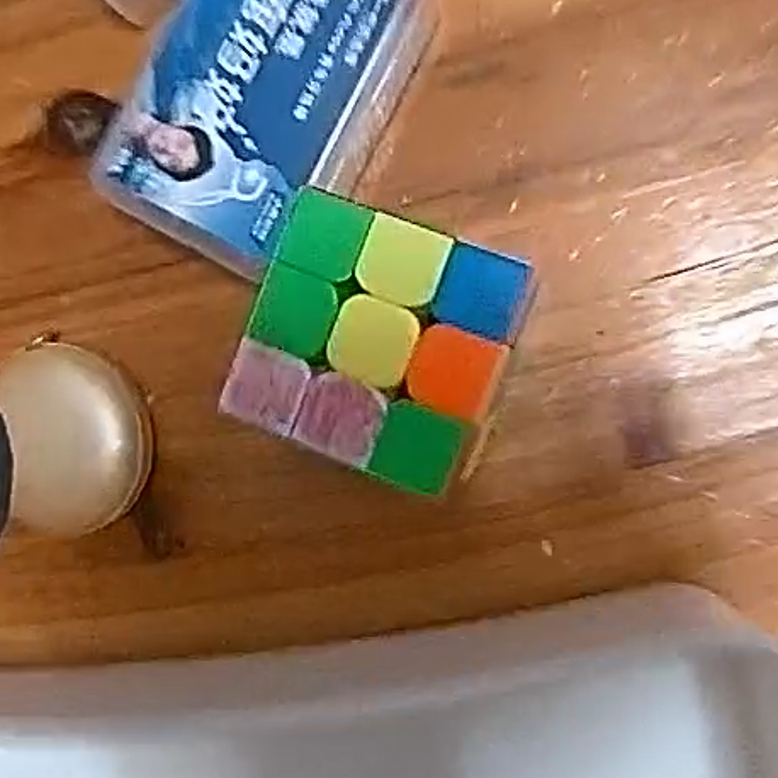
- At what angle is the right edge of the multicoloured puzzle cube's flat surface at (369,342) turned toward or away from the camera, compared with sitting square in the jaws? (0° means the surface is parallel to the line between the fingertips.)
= 6° toward
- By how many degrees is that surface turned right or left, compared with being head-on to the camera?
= 10° left
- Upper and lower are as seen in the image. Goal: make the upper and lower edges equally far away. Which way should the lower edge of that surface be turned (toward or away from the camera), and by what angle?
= 0°
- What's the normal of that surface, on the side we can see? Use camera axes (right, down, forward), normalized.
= x=-0.16, y=0.05, z=-0.99
